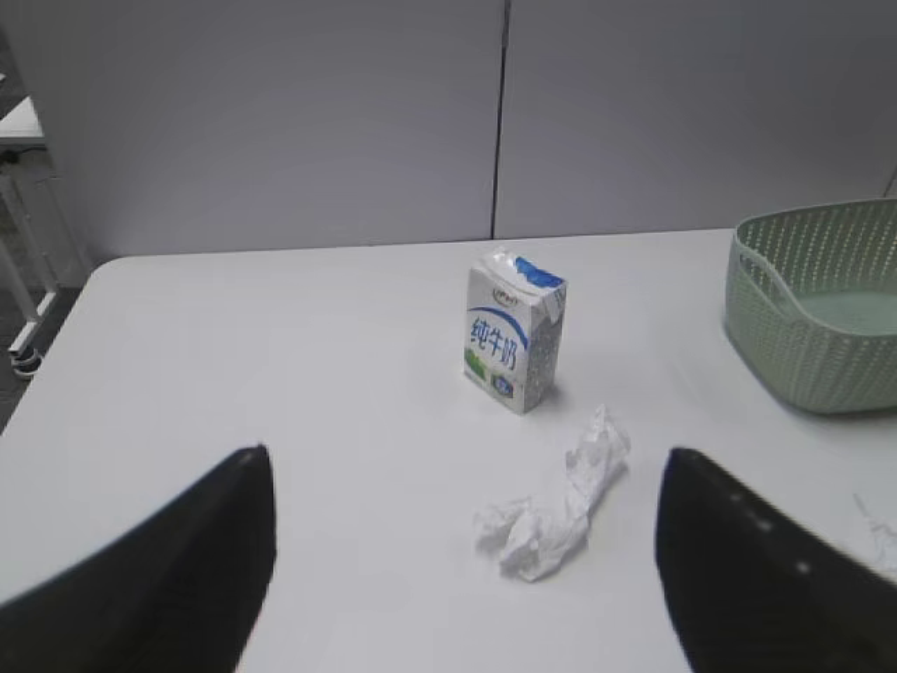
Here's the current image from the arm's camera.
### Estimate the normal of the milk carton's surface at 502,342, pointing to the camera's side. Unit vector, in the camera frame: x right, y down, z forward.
(-0.74, 0.37, -0.57)

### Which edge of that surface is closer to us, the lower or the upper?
upper

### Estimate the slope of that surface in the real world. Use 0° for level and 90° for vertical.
85°

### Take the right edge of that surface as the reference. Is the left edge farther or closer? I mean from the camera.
farther

